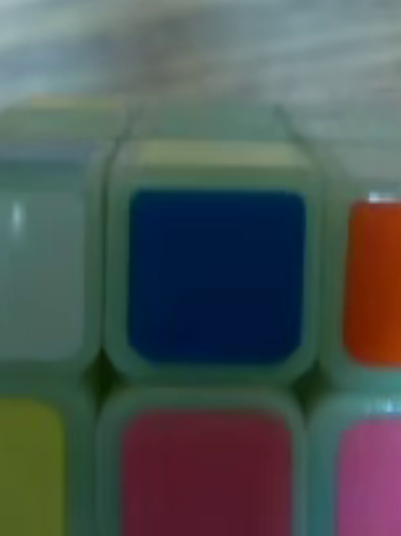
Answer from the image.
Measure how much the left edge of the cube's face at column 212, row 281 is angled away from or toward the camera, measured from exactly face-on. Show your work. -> Normal (right, down, forward): (0.03, 0.28, -0.96)
Result: Toward by 3 degrees.
